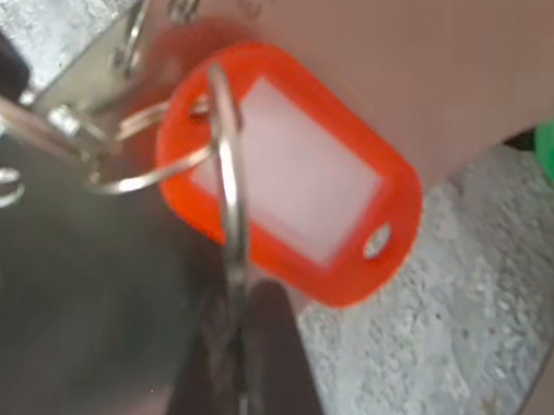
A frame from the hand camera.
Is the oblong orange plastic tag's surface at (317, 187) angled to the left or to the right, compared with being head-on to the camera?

Right

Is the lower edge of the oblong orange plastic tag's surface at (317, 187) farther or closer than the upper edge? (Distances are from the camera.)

Farther

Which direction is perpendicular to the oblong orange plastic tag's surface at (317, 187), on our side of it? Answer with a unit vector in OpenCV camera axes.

[0.38, 0.47, -0.80]

